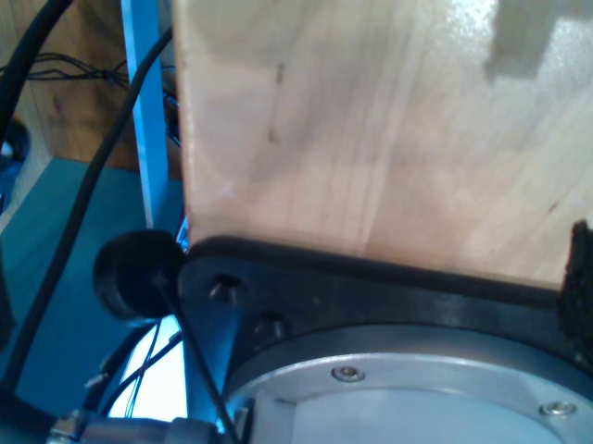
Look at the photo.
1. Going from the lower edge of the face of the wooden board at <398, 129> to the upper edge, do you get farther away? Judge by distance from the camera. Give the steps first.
Normal (right, down, forward): (-0.11, 0.70, -0.71)
Result: no
